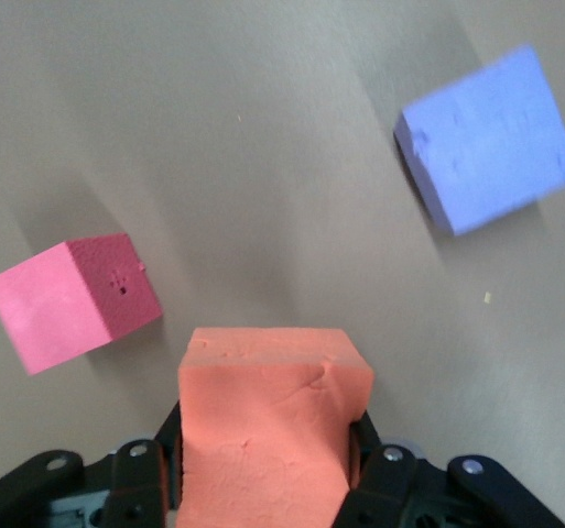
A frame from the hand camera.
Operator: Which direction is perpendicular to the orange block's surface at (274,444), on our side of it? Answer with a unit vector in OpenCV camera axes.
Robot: (0.04, 0.03, -1.00)
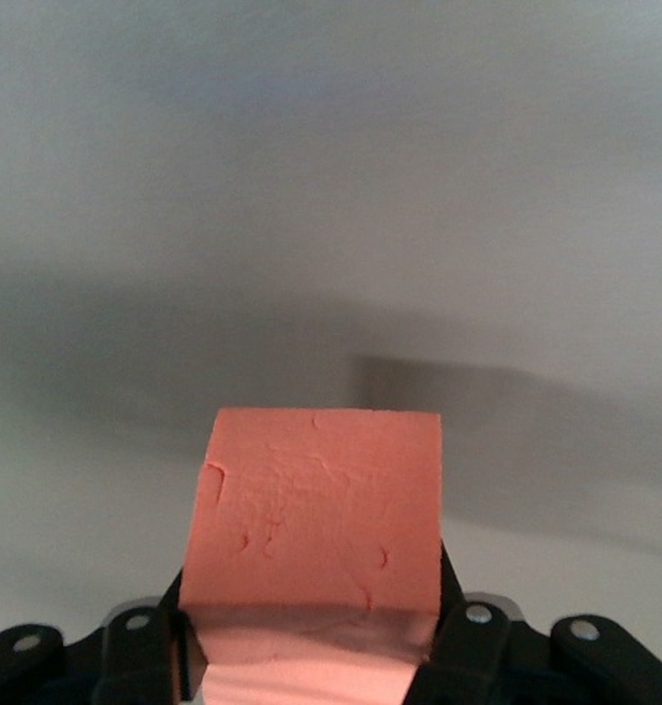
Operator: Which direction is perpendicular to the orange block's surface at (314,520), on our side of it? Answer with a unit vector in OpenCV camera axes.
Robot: (-0.06, -0.67, -0.74)
